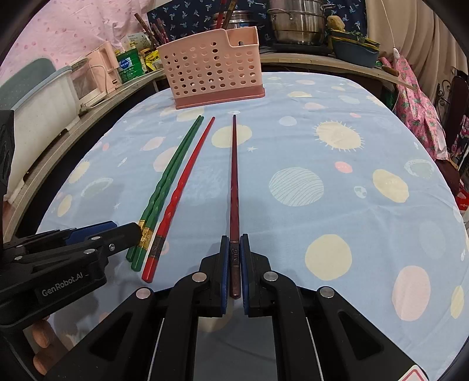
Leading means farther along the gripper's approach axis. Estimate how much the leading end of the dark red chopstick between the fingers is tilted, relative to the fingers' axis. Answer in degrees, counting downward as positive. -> -34
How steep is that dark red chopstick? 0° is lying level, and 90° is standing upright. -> 2 degrees
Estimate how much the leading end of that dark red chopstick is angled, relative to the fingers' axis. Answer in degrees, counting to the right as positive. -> 0
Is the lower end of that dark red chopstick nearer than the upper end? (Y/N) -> Y
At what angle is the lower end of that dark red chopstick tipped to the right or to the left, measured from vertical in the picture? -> 0 degrees
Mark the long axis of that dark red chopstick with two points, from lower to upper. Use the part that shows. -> (234, 298) and (234, 114)
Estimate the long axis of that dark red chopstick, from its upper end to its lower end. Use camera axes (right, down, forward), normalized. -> x=0.00, y=0.73, z=-0.69
